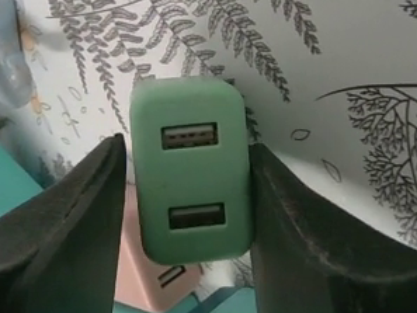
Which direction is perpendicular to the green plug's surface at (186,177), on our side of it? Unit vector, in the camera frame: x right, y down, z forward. x=0.06, y=0.26, z=-0.96
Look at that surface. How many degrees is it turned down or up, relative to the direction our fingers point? 42 degrees up
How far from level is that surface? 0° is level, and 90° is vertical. 52 degrees
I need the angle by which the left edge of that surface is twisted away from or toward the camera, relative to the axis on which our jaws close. 2 degrees toward
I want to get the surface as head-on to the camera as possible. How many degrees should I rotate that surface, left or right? Turn it 1 degree left
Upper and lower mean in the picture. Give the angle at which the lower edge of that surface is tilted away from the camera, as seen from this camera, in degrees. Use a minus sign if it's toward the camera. 17
